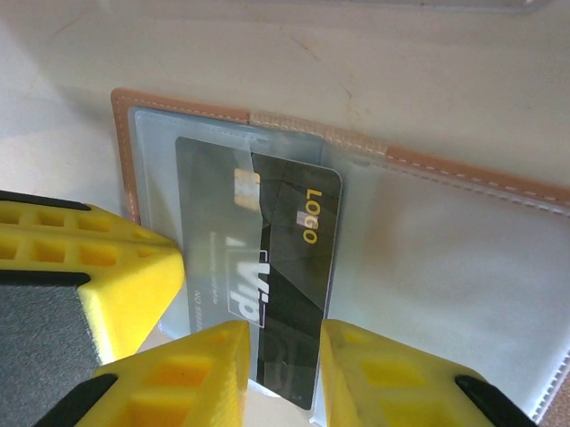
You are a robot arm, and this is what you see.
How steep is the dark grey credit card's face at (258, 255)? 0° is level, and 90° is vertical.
4 deg
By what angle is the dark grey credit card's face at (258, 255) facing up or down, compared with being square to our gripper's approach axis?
up by 1 deg
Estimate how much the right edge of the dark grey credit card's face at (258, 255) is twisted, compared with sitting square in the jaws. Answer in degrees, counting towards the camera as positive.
28
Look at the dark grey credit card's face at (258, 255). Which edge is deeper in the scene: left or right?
left
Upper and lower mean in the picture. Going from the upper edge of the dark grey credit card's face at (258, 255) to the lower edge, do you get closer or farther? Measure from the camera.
farther
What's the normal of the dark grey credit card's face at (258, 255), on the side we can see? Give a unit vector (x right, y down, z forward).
[-0.46, 0.38, -0.80]
